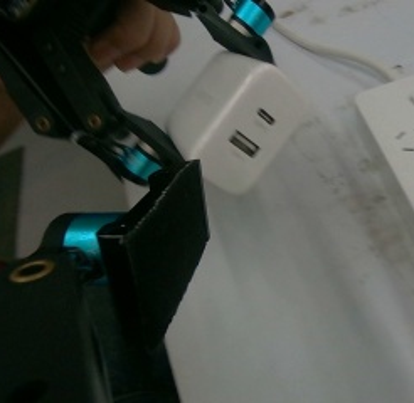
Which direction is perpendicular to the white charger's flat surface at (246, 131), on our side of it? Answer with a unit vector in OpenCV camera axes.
[0.10, 0.39, -0.92]

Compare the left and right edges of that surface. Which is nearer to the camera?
left

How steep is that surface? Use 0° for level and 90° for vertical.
66 degrees

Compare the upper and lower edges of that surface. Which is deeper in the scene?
lower

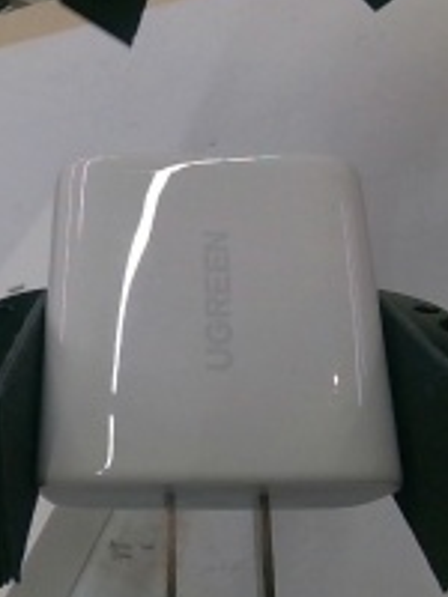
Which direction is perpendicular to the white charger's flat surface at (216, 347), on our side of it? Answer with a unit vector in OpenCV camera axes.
[0.04, -0.44, -0.90]

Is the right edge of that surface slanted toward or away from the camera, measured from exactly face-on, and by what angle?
2 degrees away

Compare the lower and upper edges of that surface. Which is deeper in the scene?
upper

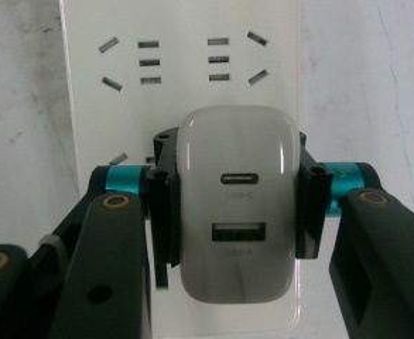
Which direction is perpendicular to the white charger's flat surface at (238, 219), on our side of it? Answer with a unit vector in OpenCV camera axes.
[0.03, 0.14, -0.99]

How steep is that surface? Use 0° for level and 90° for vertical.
1 degree

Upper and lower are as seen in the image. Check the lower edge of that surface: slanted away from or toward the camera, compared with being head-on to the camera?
away

